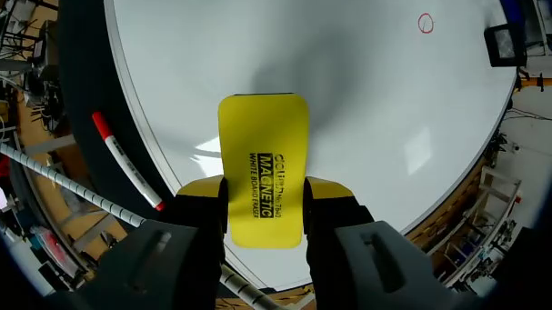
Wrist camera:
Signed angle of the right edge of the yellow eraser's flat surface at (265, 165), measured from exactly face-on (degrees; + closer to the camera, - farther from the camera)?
3

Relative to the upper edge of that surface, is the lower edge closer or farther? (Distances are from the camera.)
Farther.

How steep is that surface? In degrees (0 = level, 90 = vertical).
2 degrees.

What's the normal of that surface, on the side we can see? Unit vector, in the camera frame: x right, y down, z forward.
[0.01, 0.34, -0.94]

